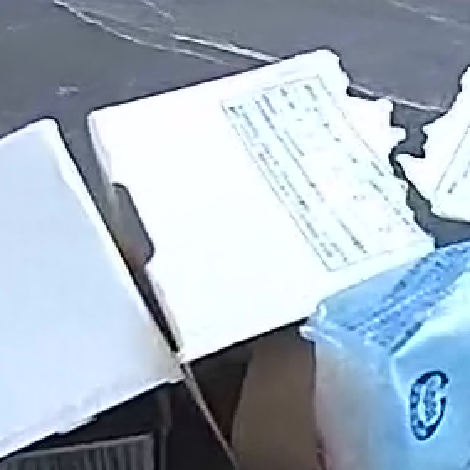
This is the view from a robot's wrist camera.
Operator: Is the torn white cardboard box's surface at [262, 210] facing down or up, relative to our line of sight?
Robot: Up
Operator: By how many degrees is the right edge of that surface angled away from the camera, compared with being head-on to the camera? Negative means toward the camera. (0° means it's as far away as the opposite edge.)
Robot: -5
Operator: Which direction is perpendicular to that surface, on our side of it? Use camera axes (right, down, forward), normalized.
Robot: (-0.07, -0.77, -0.64)
